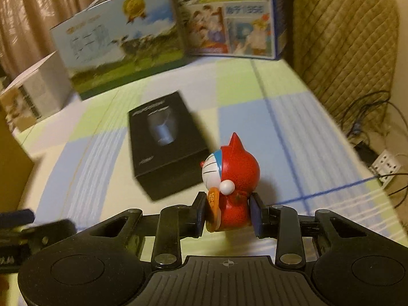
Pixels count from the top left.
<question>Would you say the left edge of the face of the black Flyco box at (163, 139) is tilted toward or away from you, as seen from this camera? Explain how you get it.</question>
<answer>Normal (right, down, forward): x=-0.22, y=-0.66, z=-0.72
Result: Away.</answer>
